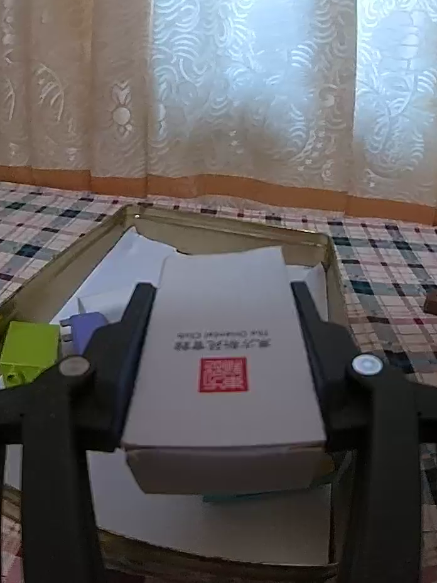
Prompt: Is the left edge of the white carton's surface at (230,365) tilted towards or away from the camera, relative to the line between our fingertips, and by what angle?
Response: 4 deg away

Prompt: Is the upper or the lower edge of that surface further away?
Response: upper

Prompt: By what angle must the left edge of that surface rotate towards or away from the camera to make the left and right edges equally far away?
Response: turn it 3 deg towards the camera

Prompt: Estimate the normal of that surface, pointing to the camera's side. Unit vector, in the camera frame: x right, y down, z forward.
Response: (-0.06, -0.80, -0.59)

